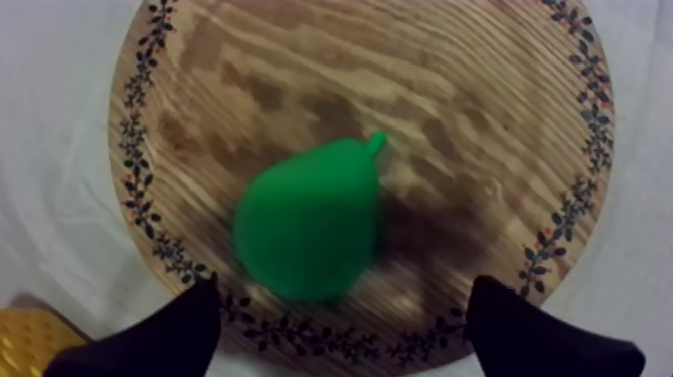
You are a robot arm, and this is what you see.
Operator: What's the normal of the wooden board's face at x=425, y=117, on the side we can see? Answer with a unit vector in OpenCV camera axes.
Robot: [-0.12, 0.06, -0.99]
